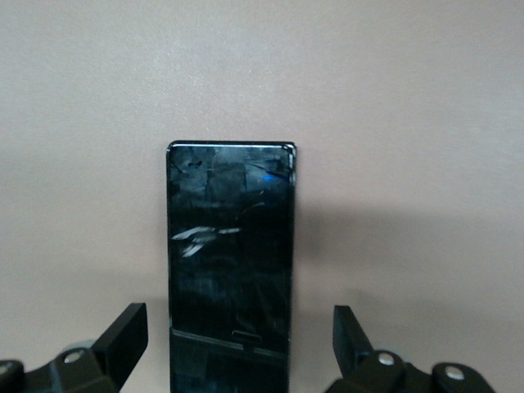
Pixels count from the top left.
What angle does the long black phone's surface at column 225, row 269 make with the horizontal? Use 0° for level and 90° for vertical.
3 degrees
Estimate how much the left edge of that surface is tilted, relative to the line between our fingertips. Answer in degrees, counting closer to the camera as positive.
-5
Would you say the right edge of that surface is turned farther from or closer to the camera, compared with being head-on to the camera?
closer
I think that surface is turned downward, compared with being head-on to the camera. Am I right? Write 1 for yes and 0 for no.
1
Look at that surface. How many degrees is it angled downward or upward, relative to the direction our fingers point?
1 degree down
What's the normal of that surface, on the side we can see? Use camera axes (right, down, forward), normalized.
[-0.09, 0.13, -0.99]
